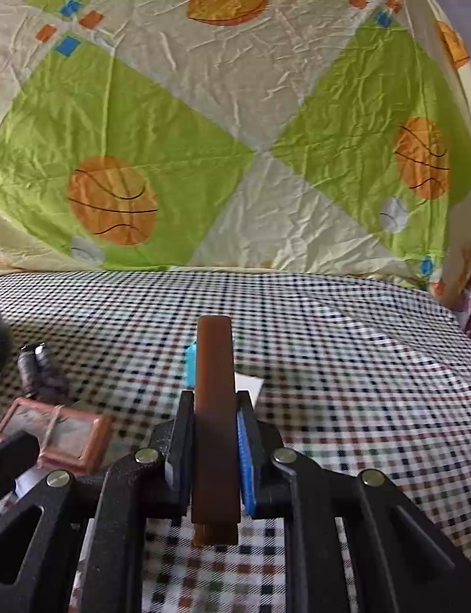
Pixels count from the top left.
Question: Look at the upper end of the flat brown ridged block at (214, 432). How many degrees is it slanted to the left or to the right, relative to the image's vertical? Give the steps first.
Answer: Ends: upper (213, 315); lower (216, 546)
Result: left by 1 degree

